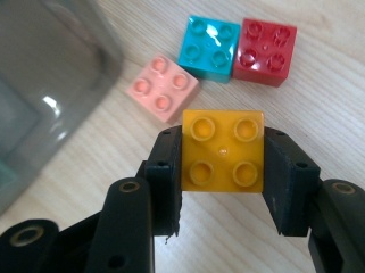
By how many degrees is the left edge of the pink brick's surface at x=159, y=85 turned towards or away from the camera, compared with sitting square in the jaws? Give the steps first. Normal (right, down, forward): x=-0.13, y=-0.06, z=-0.99
Line between the fingertips: x=1.00, y=0.01, z=-0.05
Result: away by 5 degrees
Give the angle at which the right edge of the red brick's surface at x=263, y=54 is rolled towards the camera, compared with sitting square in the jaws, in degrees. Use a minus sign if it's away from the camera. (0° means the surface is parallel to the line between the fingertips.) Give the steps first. Normal (right, down, forward): x=-0.12, y=-0.05, z=-0.99
Line between the fingertips: x=1.00, y=0.01, z=-0.05
Result: 4
